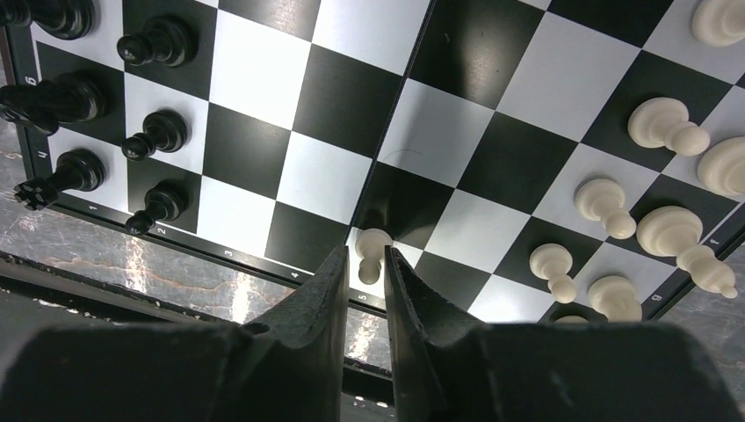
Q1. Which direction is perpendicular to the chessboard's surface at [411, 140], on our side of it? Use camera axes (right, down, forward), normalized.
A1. x=-0.11, y=0.51, z=-0.85

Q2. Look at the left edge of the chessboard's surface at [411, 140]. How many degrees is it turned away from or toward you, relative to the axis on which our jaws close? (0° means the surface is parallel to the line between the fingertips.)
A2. away from me by 7°

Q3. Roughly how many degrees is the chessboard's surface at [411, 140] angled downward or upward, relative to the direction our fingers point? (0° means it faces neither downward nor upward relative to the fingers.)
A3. upward by 20°

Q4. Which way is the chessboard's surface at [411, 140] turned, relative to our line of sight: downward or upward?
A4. downward

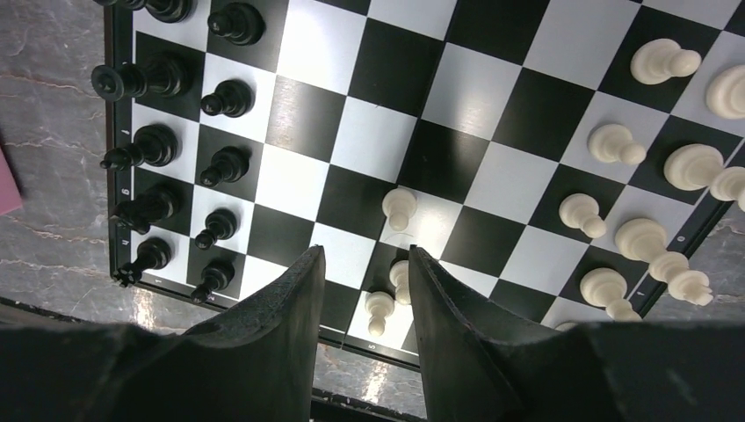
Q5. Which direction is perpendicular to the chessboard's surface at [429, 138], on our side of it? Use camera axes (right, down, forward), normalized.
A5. x=-0.10, y=0.40, z=-0.91

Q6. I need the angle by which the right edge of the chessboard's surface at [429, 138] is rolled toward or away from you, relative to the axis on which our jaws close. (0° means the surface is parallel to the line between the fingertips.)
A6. toward me by 7°

